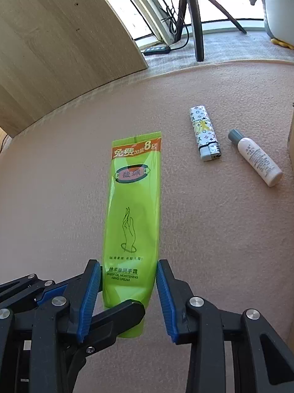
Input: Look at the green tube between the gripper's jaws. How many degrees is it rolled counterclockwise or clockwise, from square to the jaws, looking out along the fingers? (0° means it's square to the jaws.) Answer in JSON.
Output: {"direction": "clockwise", "degrees": 7}
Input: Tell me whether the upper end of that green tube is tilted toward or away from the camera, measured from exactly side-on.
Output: away
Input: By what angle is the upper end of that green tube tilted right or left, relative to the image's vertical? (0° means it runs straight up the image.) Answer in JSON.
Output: {"direction": "right", "degrees": 6}
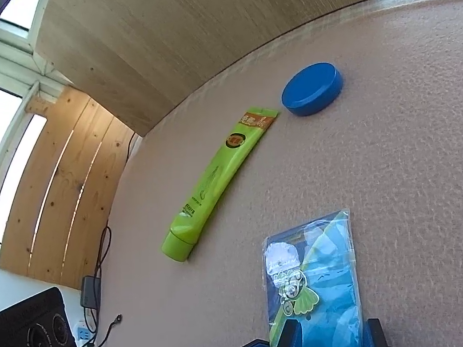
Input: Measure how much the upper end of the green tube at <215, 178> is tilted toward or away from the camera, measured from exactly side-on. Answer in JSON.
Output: {"direction": "away", "degrees": 3}
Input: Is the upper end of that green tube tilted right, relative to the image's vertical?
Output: yep
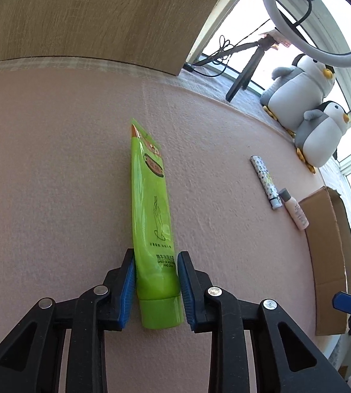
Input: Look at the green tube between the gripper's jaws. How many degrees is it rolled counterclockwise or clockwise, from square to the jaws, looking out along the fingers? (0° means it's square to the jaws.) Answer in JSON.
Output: {"direction": "counterclockwise", "degrees": 7}
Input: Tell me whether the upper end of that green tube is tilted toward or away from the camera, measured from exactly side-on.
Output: away
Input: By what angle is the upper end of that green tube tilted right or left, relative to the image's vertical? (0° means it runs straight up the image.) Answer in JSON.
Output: {"direction": "left", "degrees": 6}
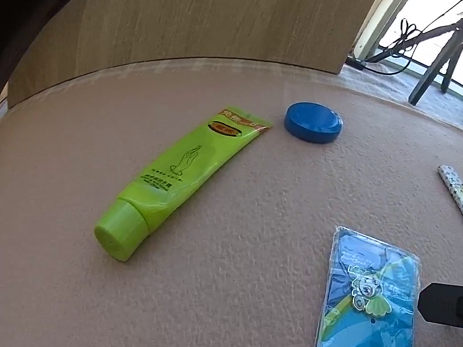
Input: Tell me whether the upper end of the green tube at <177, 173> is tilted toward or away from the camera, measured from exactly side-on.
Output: away
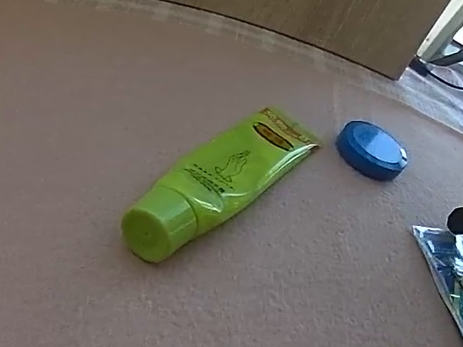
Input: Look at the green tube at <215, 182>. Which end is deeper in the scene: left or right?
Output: right
